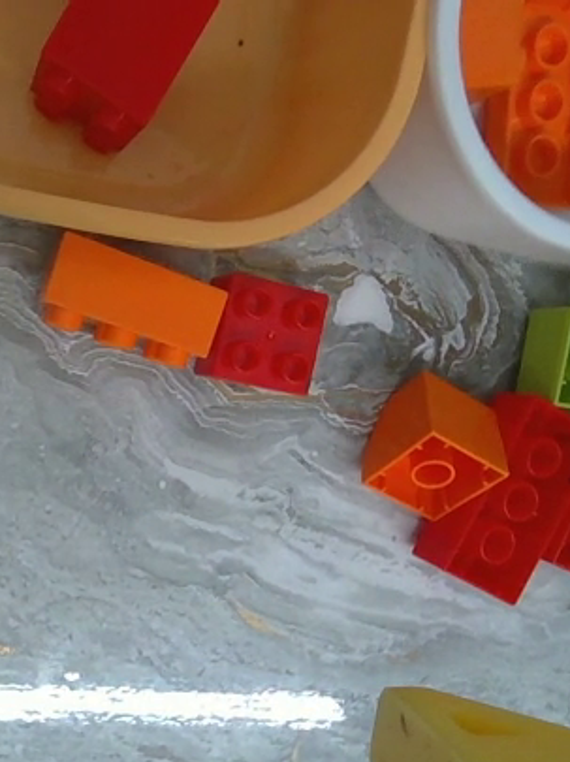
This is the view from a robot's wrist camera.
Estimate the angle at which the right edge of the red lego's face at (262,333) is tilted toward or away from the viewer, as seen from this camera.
away by 22 degrees
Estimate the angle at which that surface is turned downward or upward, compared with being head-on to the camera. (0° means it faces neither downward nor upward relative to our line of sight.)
0 degrees
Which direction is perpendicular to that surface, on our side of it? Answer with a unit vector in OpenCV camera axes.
[0.40, 0.05, -0.91]
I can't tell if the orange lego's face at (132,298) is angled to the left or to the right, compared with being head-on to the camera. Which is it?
right
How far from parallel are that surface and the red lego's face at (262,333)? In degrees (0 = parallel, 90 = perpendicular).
2 degrees
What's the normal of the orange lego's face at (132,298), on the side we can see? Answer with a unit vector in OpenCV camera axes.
[0.38, 0.07, -0.92]
